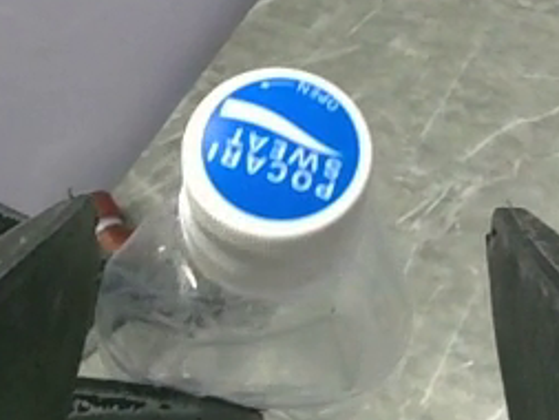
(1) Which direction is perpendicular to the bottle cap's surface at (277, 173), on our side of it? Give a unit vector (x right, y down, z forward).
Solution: x=0.04, y=-0.16, z=-0.99
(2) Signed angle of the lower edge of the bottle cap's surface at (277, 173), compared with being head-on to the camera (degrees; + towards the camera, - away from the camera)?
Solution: 12
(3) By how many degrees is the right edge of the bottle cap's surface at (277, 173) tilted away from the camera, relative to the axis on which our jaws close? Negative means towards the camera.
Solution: 5
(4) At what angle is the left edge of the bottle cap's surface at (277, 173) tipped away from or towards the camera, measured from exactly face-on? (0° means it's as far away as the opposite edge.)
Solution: 2 degrees towards
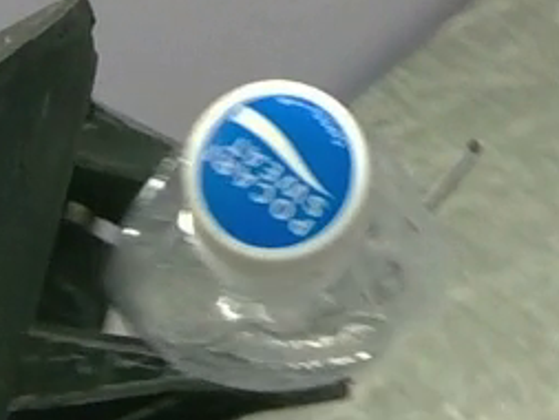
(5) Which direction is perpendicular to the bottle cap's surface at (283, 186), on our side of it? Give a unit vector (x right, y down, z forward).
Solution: x=-0.20, y=-0.03, z=-0.98
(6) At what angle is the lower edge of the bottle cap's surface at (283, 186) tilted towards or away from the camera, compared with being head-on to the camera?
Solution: 3 degrees towards
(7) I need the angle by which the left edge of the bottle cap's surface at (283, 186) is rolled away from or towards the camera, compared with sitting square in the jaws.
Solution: 6 degrees away
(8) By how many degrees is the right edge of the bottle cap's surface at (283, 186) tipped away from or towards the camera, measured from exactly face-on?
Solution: 11 degrees towards
